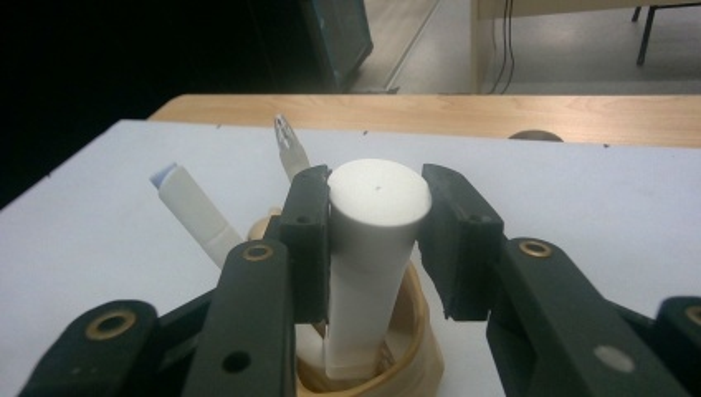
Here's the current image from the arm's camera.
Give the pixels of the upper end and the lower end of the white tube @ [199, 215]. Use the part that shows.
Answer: [161, 170] and [235, 256]
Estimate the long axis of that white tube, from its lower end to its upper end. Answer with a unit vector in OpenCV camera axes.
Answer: (-0.53, -0.79, -0.33)
